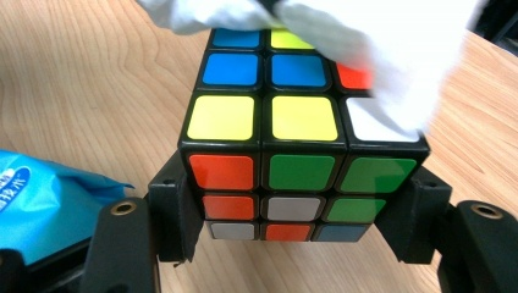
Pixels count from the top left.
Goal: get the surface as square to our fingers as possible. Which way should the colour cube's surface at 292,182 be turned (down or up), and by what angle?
turn it 32 degrees up
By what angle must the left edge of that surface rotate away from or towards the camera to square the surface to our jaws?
0 degrees
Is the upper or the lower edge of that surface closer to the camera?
the upper edge
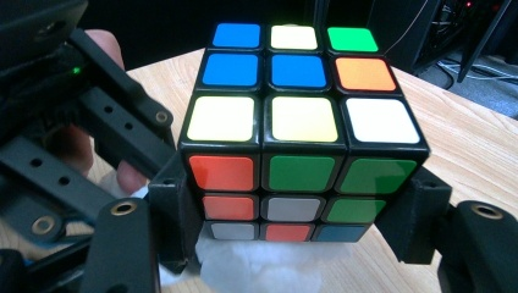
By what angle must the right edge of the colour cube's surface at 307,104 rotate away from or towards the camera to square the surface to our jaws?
0 degrees
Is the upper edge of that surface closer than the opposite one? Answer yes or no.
no
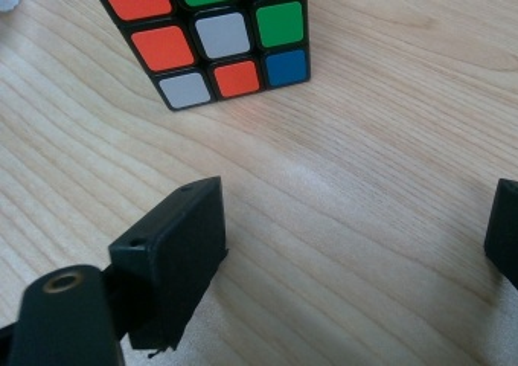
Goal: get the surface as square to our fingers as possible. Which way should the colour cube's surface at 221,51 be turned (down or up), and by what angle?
turn it 43 degrees up
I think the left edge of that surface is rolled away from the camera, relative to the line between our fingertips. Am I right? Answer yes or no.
no
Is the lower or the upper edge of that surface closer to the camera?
the upper edge
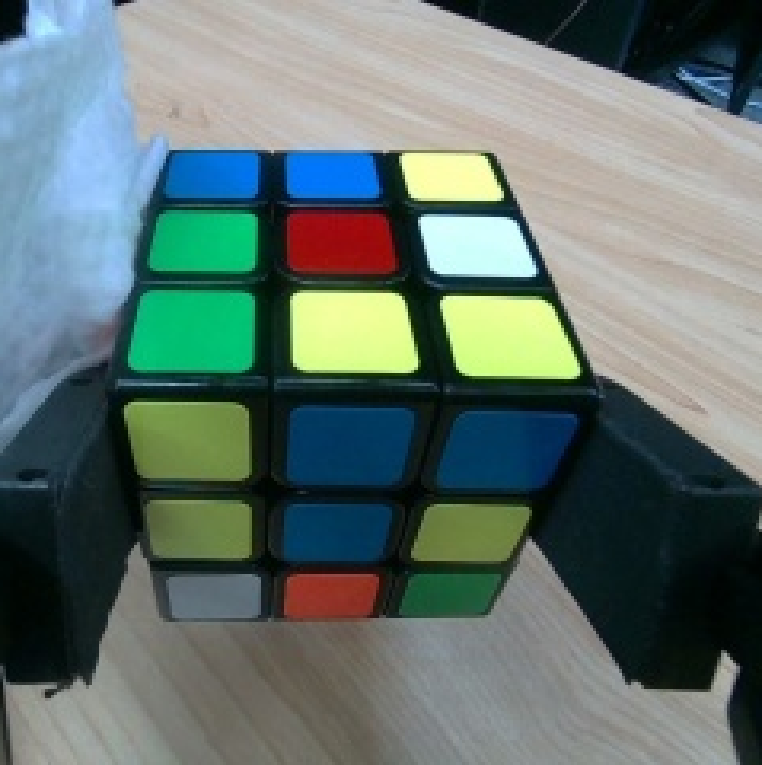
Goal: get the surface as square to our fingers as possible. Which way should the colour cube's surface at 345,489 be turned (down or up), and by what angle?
turn it 24 degrees up
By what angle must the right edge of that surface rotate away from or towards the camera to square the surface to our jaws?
turn it 1 degree towards the camera
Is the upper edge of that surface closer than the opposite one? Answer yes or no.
yes
